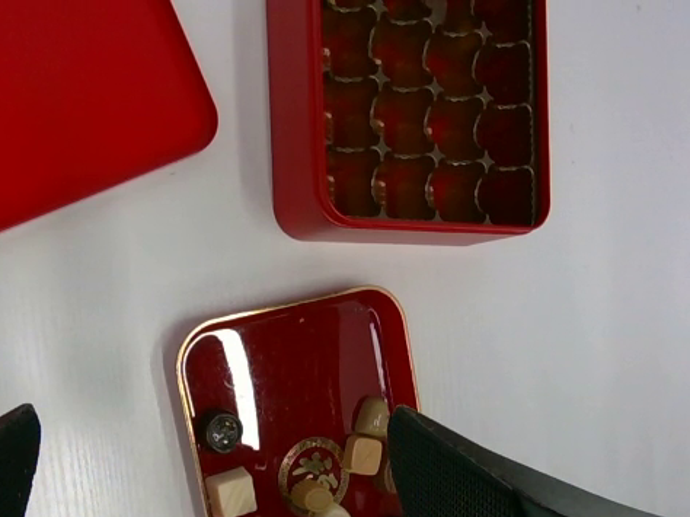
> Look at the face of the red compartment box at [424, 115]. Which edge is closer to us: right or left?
left
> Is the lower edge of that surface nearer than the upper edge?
yes
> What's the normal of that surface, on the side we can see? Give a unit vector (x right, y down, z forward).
[0.49, -0.12, -0.87]
